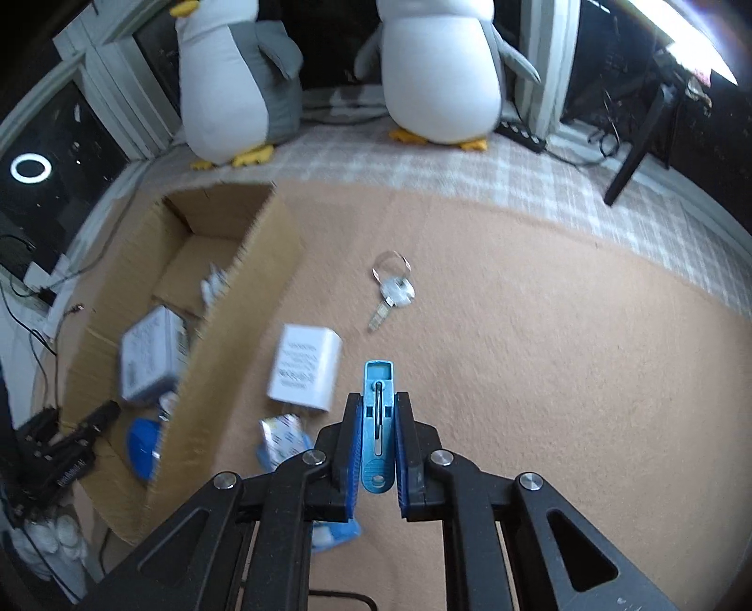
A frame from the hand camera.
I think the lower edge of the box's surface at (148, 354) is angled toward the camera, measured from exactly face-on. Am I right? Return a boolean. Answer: True
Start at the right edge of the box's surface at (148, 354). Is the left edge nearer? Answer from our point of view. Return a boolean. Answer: False
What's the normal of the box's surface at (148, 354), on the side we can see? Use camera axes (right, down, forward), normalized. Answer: (-0.14, -0.49, -0.86)
